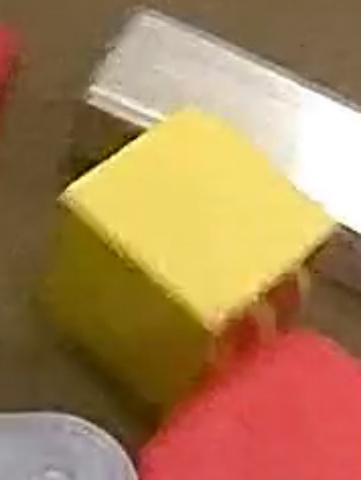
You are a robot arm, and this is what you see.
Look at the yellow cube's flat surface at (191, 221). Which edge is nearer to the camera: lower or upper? Lower.
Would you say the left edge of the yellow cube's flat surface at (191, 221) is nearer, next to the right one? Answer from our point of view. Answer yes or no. Yes.
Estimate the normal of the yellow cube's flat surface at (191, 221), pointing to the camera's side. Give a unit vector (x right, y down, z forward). x=0.21, y=-0.56, z=-0.80
